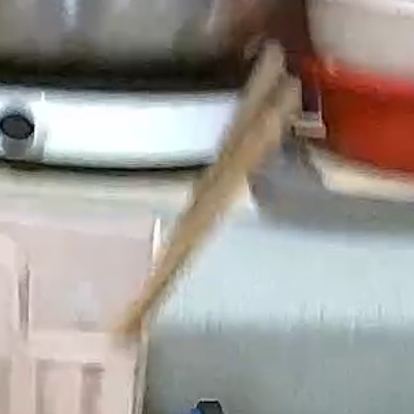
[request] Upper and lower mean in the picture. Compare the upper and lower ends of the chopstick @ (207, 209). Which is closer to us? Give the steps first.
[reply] Ends: upper (292, 78); lower (120, 338)
Axis, lower to upper (right, down, forward): [0.45, -0.68, -0.58]
Result: upper
